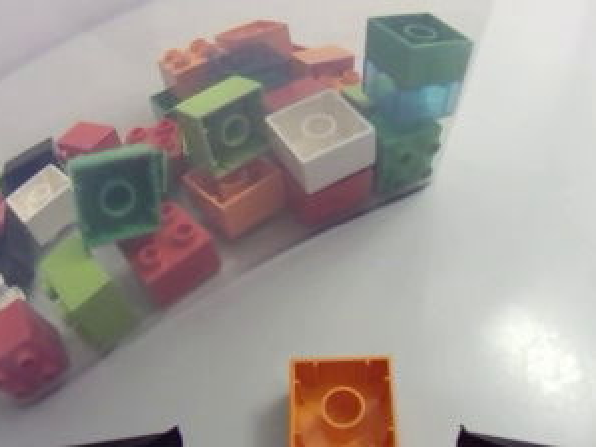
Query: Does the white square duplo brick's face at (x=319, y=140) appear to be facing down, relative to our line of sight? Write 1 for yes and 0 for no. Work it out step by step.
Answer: Normal (right, down, forward): (0.52, 0.65, -0.55)
Result: 1
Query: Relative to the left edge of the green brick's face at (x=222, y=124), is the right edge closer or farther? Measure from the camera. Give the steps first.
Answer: Normal (right, down, forward): (0.52, 0.67, -0.53)
Result: Farther.
